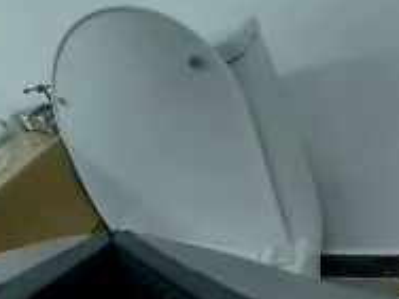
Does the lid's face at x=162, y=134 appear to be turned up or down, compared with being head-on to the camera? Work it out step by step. Normal (right, down, forward): x=-0.45, y=0.52, z=-0.73
Result: down
